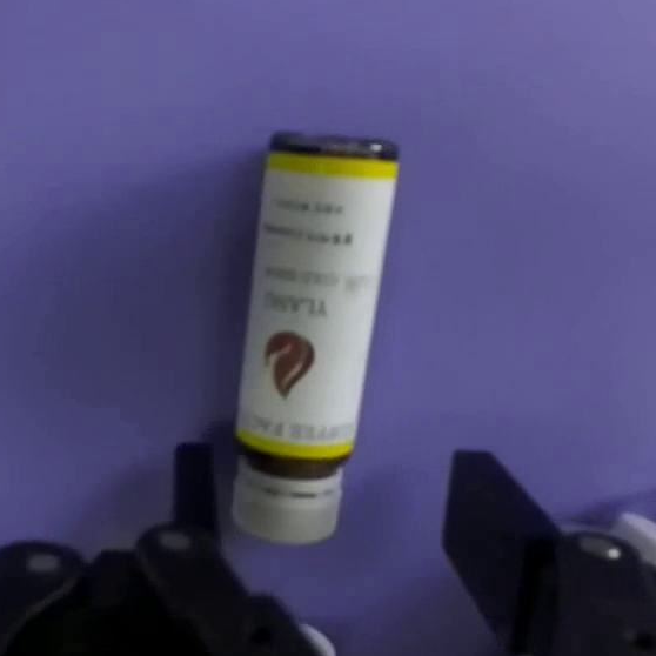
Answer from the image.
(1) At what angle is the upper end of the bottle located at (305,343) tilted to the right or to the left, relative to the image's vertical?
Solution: To the right by 7 degrees.
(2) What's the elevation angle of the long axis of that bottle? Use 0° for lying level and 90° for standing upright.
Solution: 1 degree.
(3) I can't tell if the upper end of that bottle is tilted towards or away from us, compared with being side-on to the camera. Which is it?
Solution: Towards us.
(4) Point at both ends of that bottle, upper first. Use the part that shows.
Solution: (330,135) and (282,542)
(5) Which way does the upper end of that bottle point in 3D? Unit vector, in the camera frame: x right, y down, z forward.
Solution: x=0.11, y=-0.98, z=-0.19
